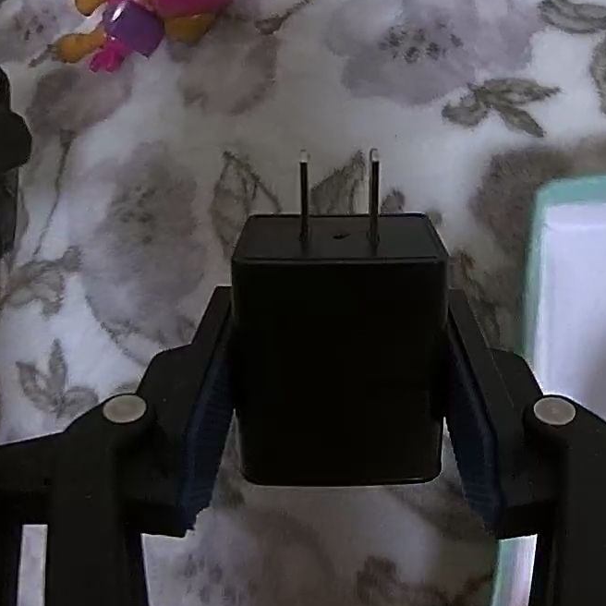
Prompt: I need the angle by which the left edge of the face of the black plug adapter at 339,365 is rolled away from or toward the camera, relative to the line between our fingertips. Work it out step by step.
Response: Normal (right, down, forward): [-0.10, 0.39, -0.92]
Line between the fingertips: [1.00, 0.01, -0.05]
Result: Away from the camera by 3 degrees

